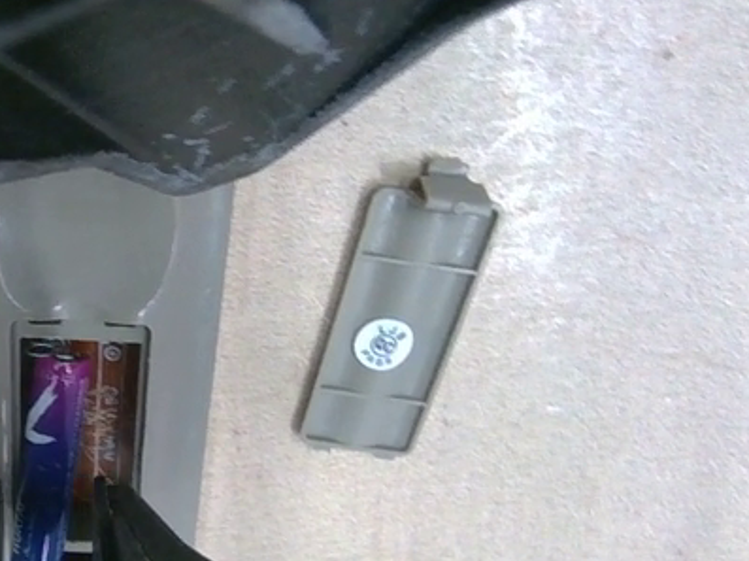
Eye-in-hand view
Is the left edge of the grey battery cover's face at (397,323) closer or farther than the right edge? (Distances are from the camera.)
closer
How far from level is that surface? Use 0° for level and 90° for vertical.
1°
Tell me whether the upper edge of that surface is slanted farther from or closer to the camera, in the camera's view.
closer to the camera
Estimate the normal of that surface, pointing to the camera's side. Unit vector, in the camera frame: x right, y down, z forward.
x=0.29, y=0.41, z=-0.86
